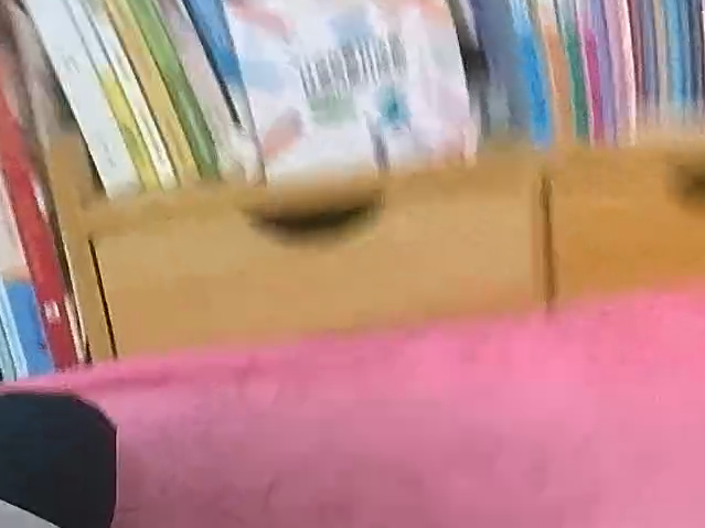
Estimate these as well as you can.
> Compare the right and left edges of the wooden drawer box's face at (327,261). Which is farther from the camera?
right
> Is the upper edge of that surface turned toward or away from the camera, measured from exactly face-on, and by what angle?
toward by 5 degrees
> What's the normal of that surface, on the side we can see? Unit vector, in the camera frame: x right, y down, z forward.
x=0.19, y=0.08, z=-0.98
